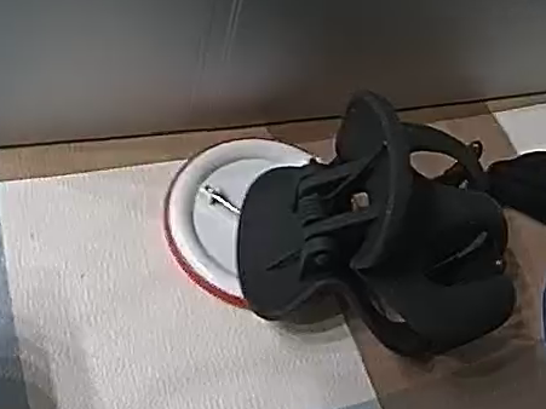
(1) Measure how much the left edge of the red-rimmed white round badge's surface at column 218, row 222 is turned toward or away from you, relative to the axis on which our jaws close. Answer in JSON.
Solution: {"direction": "toward", "degrees": 6}
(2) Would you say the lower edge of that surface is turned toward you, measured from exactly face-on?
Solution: yes
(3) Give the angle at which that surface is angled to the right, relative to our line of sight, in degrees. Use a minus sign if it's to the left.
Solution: 8
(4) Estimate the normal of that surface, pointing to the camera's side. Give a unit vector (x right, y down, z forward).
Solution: (0.17, -0.56, -0.81)
